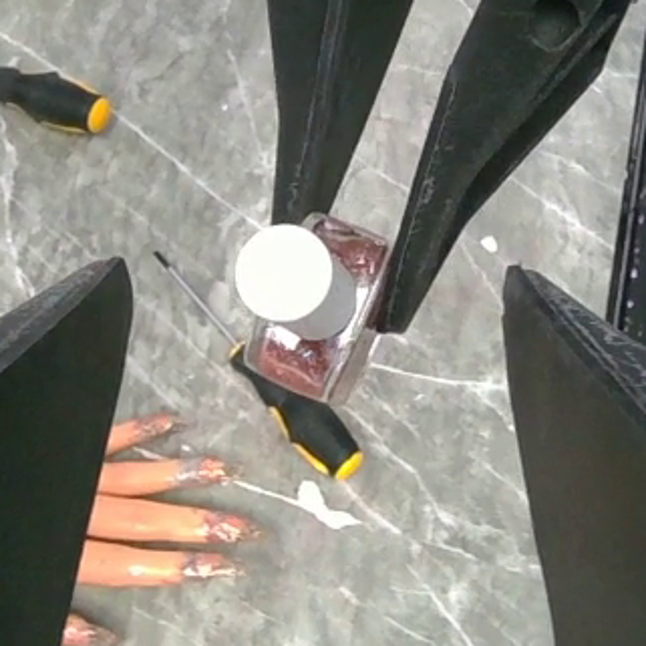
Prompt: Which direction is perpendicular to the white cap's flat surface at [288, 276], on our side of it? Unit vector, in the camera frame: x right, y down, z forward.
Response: [-0.15, -0.09, -0.98]

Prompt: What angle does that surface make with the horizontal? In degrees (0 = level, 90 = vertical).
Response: 22°

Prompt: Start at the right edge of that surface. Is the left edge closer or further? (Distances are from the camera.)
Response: further

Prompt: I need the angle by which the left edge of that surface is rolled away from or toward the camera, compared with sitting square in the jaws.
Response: 7° away

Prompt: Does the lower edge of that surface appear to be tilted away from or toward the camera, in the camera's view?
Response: toward

